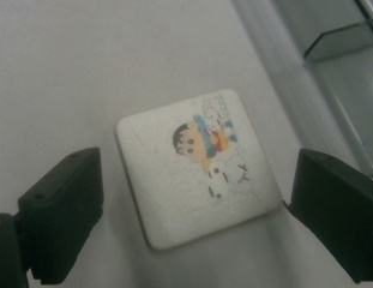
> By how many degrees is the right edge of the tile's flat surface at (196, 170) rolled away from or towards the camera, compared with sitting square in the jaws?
1 degree towards the camera
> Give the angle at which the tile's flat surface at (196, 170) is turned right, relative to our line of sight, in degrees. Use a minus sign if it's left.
4
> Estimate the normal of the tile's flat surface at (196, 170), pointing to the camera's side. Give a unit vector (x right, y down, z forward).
x=0.03, y=-0.21, z=-0.98
